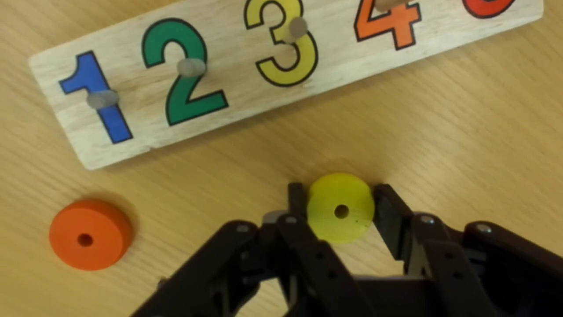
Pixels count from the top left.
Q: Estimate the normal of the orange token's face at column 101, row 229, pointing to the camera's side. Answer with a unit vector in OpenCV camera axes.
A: x=0.06, y=0.26, z=-0.96
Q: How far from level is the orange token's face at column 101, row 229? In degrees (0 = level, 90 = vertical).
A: 1 degree
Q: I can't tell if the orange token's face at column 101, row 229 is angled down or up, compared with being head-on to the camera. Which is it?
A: down
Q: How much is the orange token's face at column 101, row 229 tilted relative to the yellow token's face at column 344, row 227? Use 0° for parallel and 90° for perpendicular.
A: 4 degrees
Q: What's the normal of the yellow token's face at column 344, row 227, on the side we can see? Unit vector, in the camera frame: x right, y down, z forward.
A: x=0.05, y=0.20, z=-0.98
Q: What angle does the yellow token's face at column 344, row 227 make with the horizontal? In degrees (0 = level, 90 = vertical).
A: 4 degrees
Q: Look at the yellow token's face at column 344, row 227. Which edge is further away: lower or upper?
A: lower
